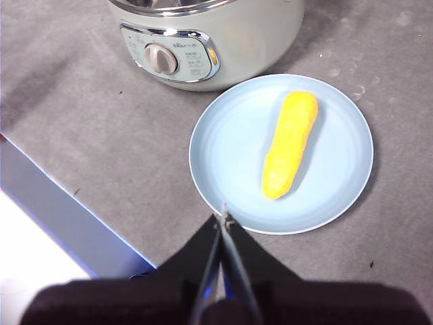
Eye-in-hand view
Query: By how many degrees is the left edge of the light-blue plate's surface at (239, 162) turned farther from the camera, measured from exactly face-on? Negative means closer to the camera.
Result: 9
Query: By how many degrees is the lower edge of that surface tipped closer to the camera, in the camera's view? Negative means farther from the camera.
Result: 25
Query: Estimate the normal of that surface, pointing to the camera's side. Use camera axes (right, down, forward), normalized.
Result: x=-0.20, y=-0.43, z=-0.88
